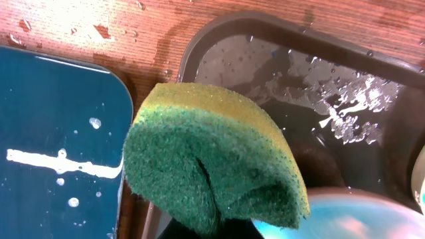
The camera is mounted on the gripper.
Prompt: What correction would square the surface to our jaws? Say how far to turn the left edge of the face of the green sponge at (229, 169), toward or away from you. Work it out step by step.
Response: Normal (right, down, forward): x=-0.01, y=0.26, z=-0.97
Line between the fingertips: x=1.00, y=0.01, z=0.00
Result: turn it toward me by 1 degree

